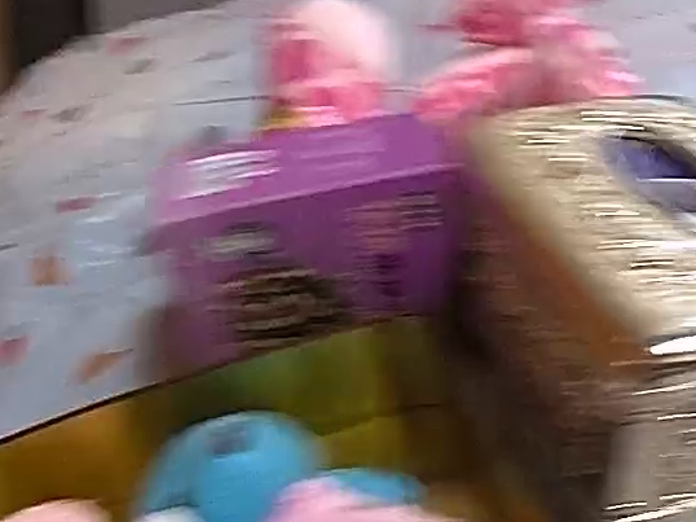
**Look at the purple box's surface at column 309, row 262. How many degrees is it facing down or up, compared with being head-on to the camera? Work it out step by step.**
Normal (right, down, forward): [0.08, 0.47, -0.88]
Result: Down by 28 degrees.

